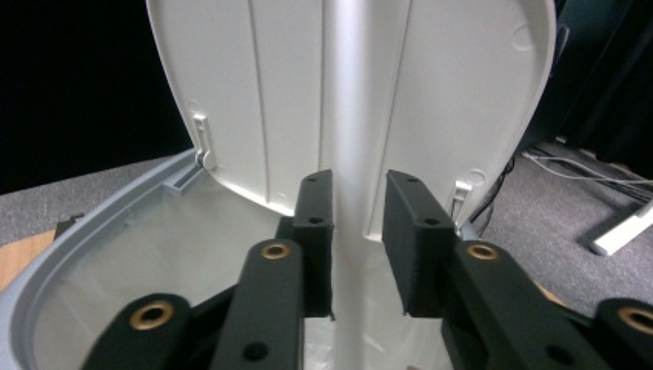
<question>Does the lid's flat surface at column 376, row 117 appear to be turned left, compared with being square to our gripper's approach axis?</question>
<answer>Yes.</answer>
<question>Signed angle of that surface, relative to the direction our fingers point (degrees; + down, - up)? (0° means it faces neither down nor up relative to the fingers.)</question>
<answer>23</answer>
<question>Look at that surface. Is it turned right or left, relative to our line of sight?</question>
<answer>Left.</answer>
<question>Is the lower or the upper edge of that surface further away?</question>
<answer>Lower.</answer>
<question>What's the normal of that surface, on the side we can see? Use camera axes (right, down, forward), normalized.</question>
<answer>(-0.37, 0.61, -0.70)</answer>
